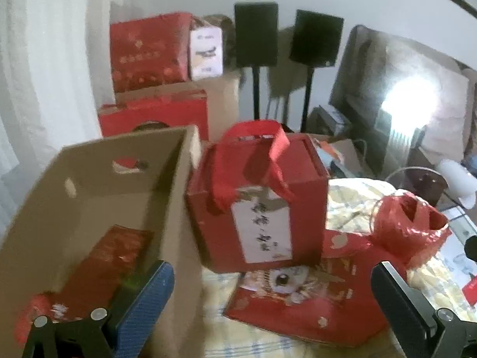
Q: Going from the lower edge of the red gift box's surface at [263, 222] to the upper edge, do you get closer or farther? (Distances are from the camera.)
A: closer
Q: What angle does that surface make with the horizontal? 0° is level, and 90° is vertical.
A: 85 degrees
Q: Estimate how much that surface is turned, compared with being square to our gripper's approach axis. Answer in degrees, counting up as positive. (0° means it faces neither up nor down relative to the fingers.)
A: -22
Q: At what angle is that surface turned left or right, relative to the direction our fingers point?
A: right by 5 degrees
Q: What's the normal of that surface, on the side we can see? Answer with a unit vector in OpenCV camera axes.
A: [-0.03, 0.55, -0.84]
